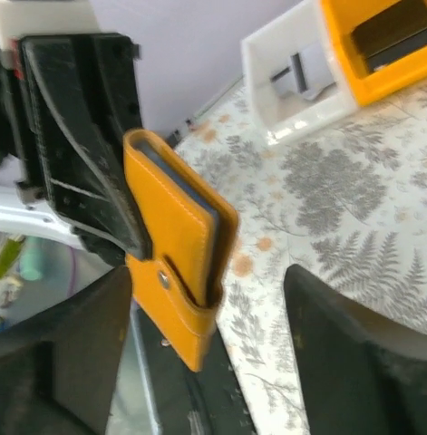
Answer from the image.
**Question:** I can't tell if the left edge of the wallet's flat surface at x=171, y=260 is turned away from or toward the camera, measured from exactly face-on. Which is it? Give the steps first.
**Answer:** Normal (right, down, forward): x=-0.80, y=0.28, z=-0.53
Result: away from the camera

